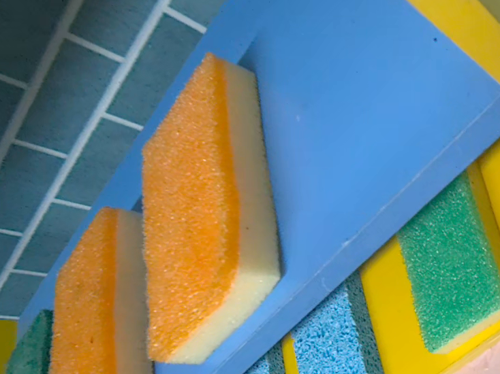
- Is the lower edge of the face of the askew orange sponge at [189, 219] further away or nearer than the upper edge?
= nearer
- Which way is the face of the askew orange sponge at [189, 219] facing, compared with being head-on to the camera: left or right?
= left
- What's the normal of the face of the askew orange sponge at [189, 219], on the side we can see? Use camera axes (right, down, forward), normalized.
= x=-0.88, y=-0.26, z=-0.39
